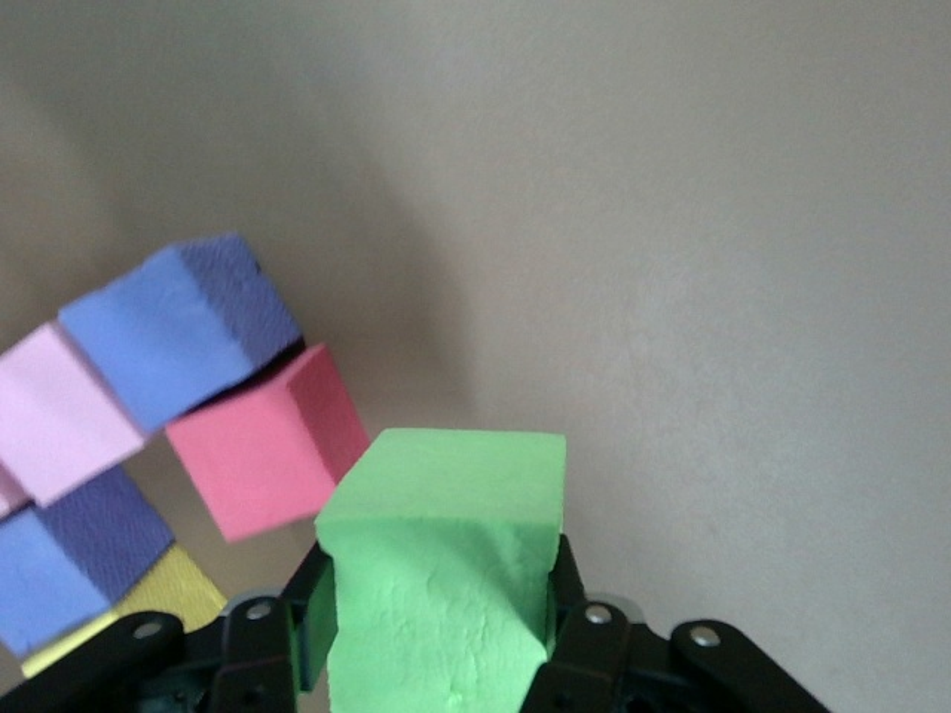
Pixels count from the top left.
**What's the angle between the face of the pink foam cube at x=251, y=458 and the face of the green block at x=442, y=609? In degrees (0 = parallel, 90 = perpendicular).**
5 deg

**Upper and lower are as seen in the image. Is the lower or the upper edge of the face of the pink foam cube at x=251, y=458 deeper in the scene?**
lower

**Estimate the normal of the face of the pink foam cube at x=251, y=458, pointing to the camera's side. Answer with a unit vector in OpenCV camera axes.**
[-0.05, 0.28, -0.96]

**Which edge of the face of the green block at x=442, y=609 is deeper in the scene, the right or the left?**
left

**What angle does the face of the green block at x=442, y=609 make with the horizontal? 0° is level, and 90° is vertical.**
5 deg

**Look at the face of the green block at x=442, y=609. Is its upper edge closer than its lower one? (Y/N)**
Y

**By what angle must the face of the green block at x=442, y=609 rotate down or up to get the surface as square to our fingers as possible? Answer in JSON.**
{"turn": "up", "degrees": 8}

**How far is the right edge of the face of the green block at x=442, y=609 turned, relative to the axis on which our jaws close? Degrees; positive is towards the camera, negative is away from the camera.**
5

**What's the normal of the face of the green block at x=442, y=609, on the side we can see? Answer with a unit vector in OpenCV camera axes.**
[-0.10, 0.21, -0.97]

